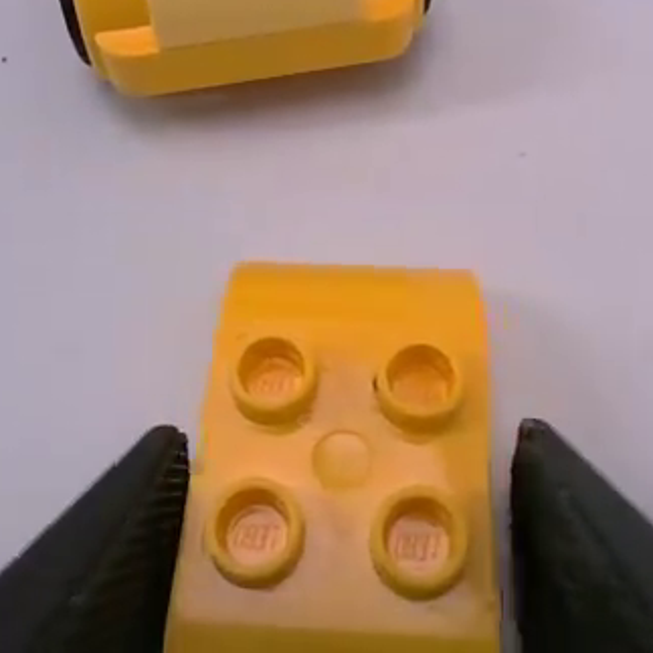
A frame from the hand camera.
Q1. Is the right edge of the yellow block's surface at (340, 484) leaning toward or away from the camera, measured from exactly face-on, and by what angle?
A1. 0°

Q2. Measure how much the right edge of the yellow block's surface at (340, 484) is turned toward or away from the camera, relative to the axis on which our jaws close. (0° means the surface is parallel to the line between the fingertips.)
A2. 1° away

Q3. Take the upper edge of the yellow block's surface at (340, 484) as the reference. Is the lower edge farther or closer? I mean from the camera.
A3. closer

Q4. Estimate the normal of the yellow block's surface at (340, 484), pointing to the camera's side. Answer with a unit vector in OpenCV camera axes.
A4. [-0.01, -0.36, -0.93]

